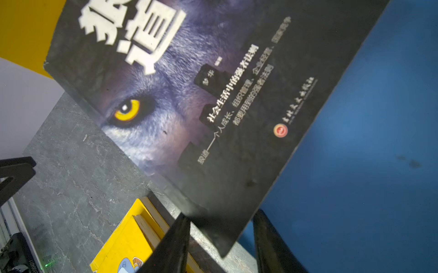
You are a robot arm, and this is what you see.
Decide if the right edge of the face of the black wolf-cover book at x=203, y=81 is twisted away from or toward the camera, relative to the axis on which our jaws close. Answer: Toward the camera.
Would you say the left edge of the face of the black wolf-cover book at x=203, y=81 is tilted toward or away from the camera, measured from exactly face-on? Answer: Away from the camera.
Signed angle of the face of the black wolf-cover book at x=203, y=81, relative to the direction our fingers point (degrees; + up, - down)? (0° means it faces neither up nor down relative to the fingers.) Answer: 32
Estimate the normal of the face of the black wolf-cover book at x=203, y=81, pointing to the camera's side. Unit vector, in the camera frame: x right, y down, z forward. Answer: (-0.28, -0.06, -0.96)
